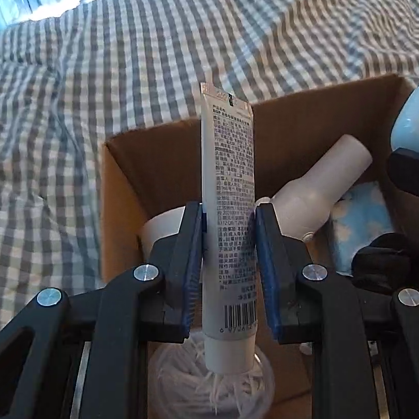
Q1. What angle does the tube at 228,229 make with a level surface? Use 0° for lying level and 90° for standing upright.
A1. 19°.

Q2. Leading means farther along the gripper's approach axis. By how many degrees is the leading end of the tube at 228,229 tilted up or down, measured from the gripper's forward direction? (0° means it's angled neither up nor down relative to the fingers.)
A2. 57° up.

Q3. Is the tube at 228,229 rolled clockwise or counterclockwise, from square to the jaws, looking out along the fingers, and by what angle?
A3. 2° counterclockwise.

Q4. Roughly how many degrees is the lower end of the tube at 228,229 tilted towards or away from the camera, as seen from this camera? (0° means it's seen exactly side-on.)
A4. 1° towards.

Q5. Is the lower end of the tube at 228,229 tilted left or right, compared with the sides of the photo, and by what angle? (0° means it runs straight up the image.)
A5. 2° right.

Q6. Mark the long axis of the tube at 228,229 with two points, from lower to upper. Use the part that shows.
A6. 232,374 and 224,83

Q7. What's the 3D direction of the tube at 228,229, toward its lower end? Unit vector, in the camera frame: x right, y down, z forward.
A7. [0.02, 1.00, -0.07]

